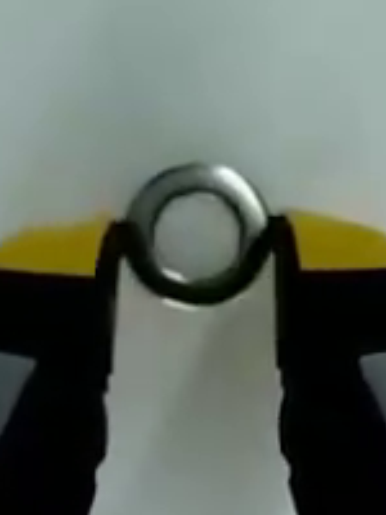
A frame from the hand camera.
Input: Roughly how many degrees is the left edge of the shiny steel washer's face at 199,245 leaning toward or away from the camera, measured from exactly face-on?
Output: 1 degree toward.
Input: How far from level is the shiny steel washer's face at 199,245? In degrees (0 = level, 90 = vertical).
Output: 1 degree.
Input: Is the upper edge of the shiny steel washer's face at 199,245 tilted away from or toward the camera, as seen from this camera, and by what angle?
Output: 3 degrees toward.
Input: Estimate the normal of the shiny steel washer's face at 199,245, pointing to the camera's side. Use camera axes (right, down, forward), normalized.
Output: x=0.00, y=0.08, z=-1.00
